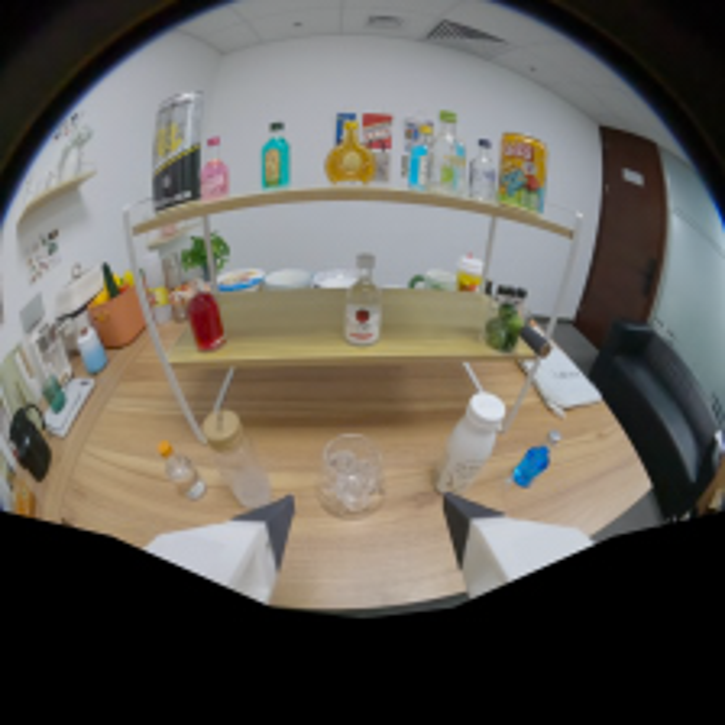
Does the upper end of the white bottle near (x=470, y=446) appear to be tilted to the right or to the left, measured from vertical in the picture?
to the right

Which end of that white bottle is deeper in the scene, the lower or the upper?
the lower end

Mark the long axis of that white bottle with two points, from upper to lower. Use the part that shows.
(x=491, y=396) and (x=446, y=494)

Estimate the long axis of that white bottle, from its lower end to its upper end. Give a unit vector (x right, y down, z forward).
x=0.09, y=-0.86, z=-0.51

